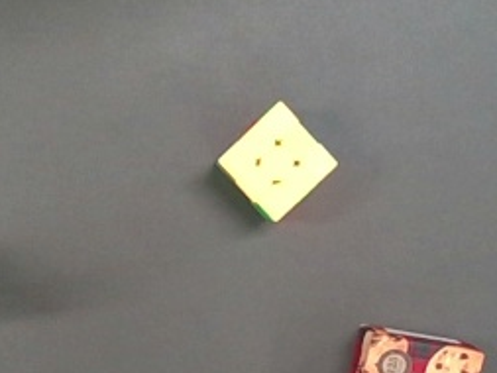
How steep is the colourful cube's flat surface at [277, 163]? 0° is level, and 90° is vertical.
8°

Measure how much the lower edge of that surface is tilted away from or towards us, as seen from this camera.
0°

